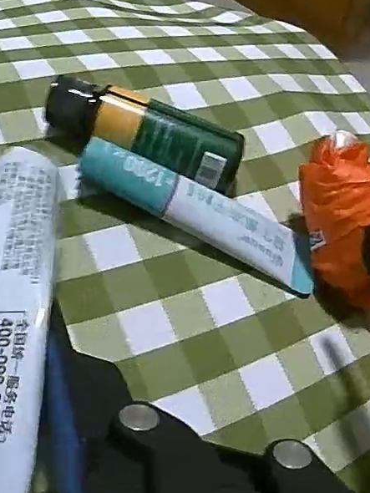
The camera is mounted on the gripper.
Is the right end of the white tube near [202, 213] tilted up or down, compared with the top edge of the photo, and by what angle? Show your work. Ends: right [320, 273]; left [81, 155]
Result: 26° down
